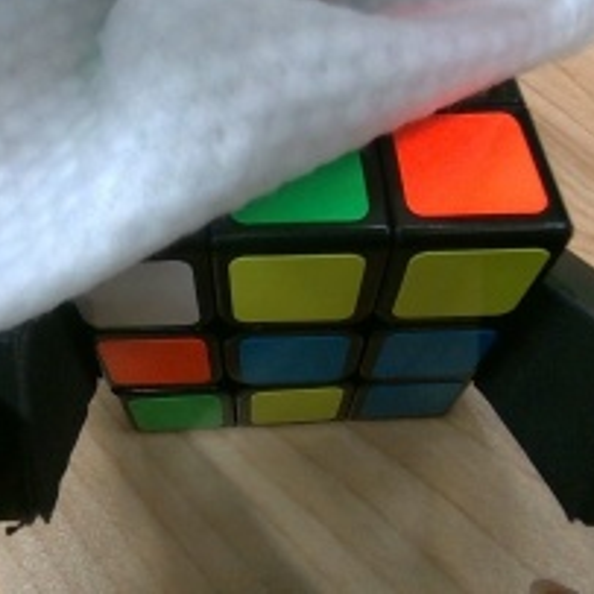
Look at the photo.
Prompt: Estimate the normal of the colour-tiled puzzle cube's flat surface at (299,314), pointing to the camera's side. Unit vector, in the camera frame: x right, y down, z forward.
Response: x=0.09, y=0.81, z=-0.57

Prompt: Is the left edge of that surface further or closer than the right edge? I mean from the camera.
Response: Closer

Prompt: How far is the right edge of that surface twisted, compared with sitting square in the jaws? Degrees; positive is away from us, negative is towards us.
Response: 1

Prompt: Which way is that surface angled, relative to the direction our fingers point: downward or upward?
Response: Downward

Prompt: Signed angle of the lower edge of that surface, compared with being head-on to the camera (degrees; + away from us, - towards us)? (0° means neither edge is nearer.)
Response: 56

